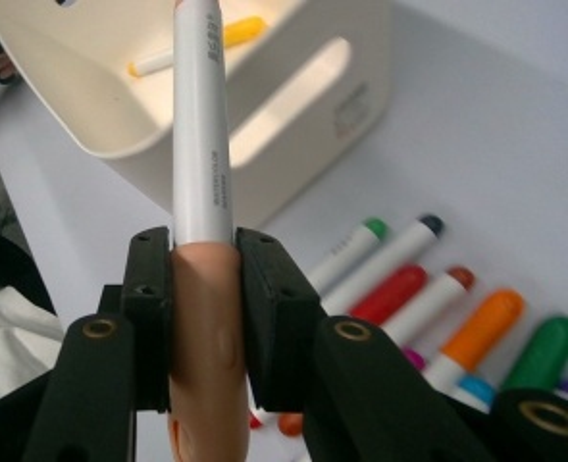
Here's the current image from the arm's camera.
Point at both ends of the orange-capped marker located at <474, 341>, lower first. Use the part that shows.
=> <432, 386> and <518, 293>
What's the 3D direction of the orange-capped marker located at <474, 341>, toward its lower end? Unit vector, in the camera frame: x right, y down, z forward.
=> x=-0.63, y=0.77, z=-0.10
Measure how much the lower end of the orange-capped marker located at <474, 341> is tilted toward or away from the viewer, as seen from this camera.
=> 9 degrees toward the viewer
